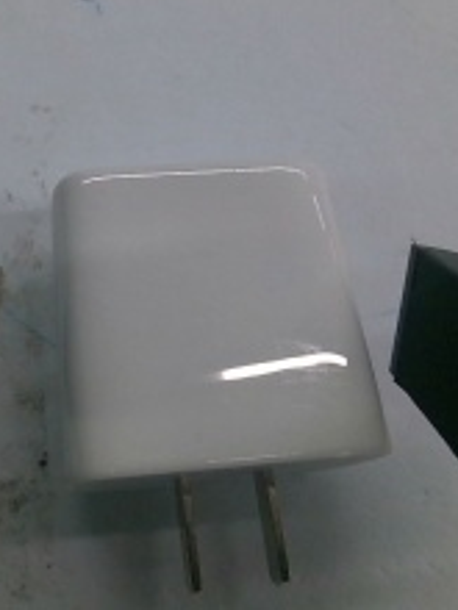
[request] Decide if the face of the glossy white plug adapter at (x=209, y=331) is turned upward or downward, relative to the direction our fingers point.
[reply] upward
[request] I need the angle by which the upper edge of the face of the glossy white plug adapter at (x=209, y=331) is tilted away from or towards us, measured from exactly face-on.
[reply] away from us by 21°
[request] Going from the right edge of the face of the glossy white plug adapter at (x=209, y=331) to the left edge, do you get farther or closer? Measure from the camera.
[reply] closer
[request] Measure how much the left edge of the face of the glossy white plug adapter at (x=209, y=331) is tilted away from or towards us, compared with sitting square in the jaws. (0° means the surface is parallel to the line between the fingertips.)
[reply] towards us by 3°
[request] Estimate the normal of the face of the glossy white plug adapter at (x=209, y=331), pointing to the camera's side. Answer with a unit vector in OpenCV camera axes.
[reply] (0.21, -0.39, -0.90)
